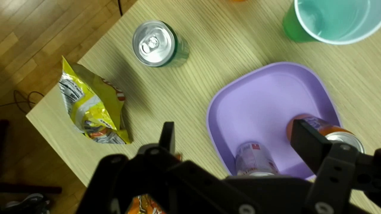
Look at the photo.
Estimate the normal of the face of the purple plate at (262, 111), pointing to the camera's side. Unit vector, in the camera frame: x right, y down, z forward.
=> [-0.15, 0.15, -0.98]
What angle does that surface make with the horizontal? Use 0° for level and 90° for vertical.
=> 1°.
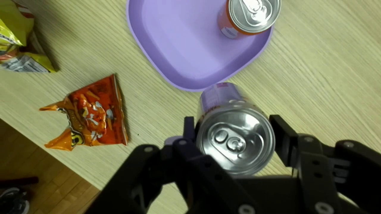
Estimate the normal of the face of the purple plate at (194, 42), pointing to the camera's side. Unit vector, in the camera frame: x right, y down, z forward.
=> [-0.04, 0.24, -0.97]
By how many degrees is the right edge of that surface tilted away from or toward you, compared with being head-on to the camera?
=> Toward by 1°.
